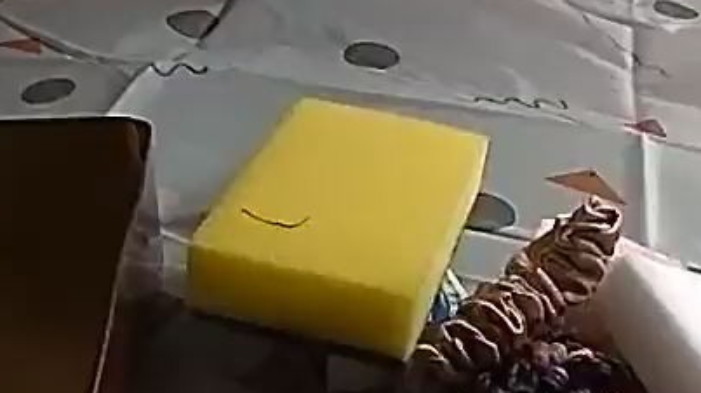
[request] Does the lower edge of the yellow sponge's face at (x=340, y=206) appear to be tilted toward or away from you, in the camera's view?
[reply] toward me
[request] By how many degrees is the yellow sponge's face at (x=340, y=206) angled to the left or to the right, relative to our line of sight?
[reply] to the right by 8 deg
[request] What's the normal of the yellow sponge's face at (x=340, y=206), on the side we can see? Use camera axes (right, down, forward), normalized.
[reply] [0.08, -0.84, -0.54]
